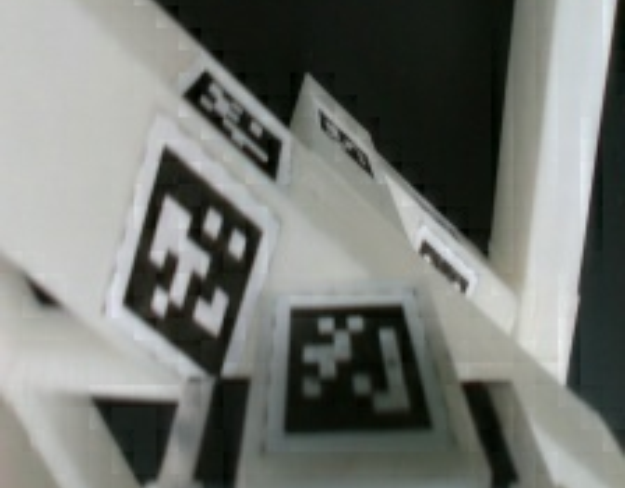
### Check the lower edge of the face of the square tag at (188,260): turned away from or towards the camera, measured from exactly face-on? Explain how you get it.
Normal (right, down, forward): (0.00, 0.34, -0.94)
Result: Away from the camera.

